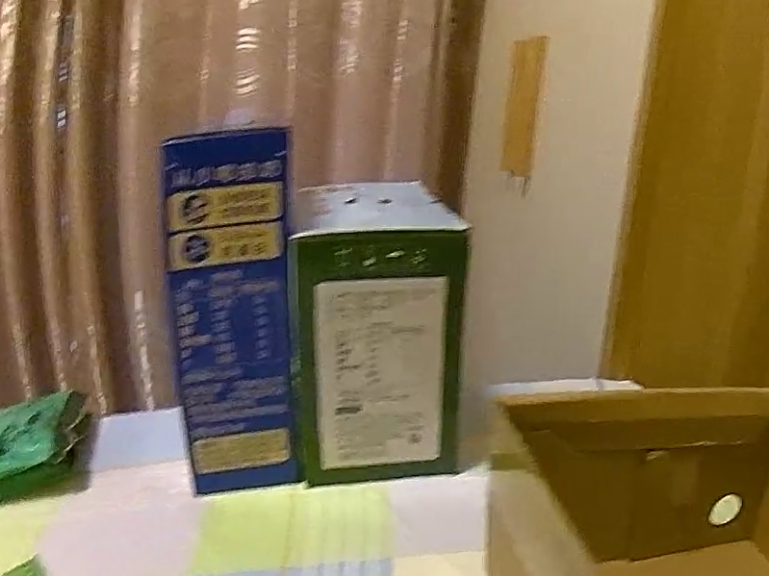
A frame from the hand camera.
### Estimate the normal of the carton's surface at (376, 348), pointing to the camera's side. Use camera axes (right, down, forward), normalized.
(0.09, 0.26, -0.96)

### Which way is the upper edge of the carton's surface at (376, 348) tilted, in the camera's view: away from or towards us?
towards

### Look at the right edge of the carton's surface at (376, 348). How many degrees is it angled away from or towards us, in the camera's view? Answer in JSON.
{"direction": "away", "degrees": 5}

